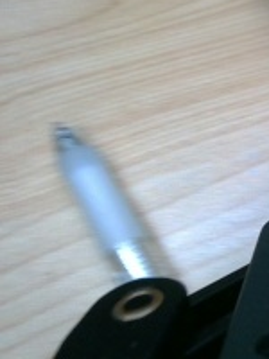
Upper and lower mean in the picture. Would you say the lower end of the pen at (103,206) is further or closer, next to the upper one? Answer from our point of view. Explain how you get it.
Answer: Ends: lower (145,281); upper (58,125)
Axis, upper to lower (right, down, forward): (0.39, 0.74, -0.55)
Result: closer
